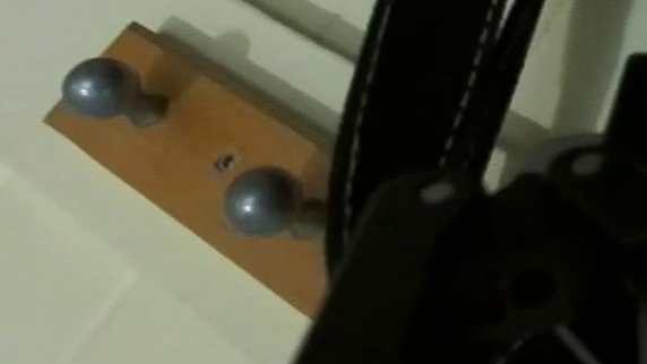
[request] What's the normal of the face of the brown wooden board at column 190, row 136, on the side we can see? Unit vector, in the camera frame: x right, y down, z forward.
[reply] x=-0.56, y=-0.28, z=-0.78
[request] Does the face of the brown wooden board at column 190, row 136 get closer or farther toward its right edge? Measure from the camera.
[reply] Closer.
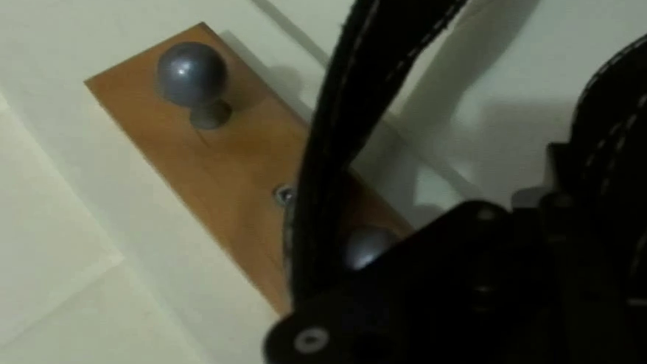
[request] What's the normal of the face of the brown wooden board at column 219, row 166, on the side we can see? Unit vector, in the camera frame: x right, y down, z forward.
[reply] x=-0.08, y=-0.46, z=-0.89
